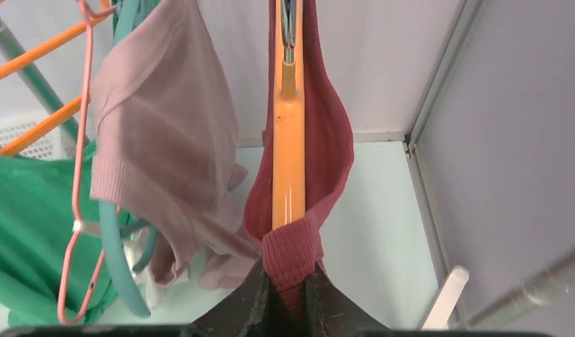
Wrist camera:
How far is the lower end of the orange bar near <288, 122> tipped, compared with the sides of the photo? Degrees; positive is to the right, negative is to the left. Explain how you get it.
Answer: Ends: lower <290, 228>; upper <285, 0>
Result: 1
